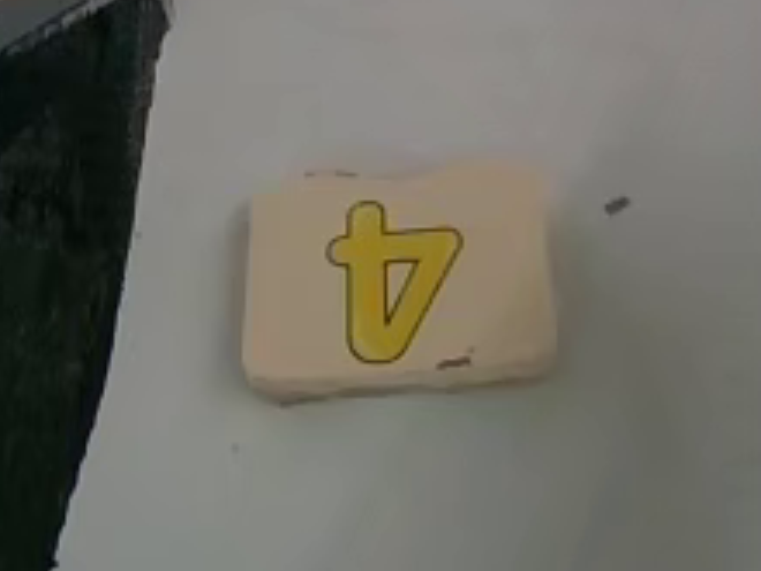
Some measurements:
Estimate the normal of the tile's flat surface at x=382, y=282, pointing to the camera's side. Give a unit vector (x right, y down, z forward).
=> x=-0.08, y=-0.54, z=-0.84
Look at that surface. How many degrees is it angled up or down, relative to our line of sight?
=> Up by 33 deg.
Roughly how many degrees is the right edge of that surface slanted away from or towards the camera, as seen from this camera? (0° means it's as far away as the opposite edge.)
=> Towards by 5 deg.
